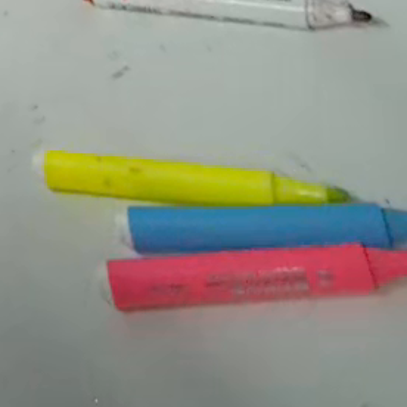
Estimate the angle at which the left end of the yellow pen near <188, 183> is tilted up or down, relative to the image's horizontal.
5° up.
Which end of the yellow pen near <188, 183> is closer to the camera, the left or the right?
The right end.
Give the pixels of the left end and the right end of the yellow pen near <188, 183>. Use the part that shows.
<42, 171> and <349, 196>
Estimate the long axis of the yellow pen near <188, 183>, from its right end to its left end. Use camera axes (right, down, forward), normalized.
x=-0.99, y=0.01, z=0.16
